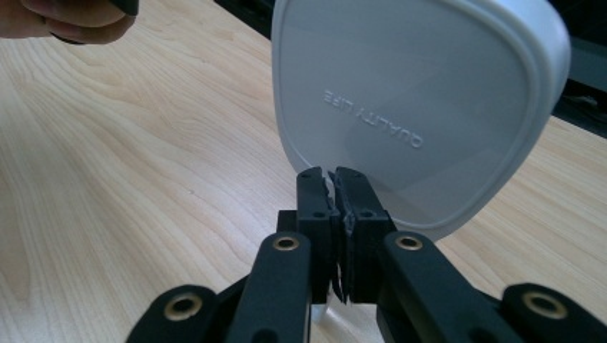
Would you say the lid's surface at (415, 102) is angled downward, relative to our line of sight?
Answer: Yes.
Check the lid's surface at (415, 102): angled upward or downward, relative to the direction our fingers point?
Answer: Down.
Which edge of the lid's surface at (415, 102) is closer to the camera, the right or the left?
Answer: Right.
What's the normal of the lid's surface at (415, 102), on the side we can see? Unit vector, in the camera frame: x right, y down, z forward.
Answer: [-0.61, 0.50, -0.61]
